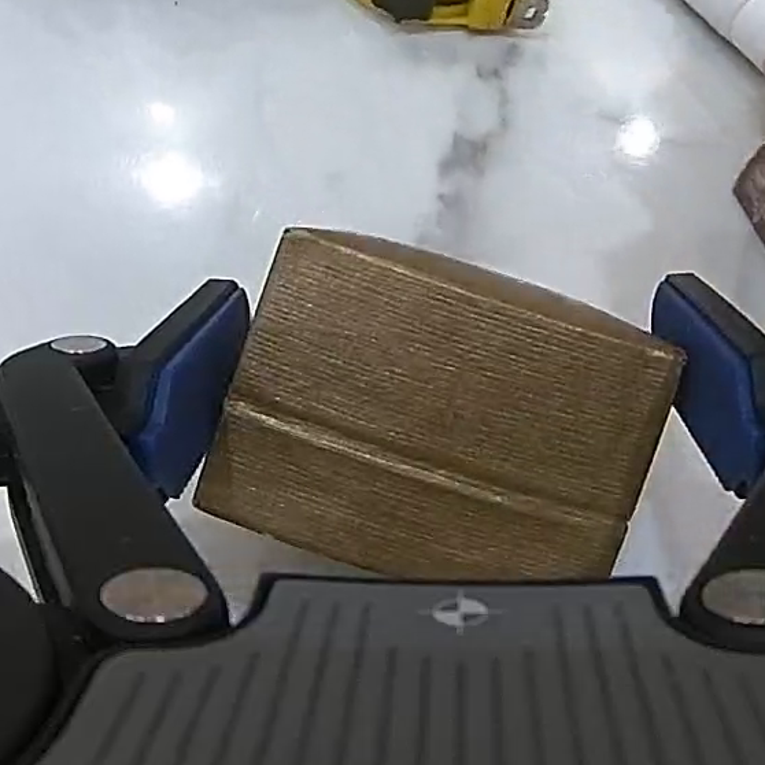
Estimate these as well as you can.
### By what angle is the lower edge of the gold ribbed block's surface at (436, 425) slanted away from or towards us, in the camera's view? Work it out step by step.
Normal (right, down, forward): x=-0.10, y=0.03, z=-0.99
Result: 4 degrees away

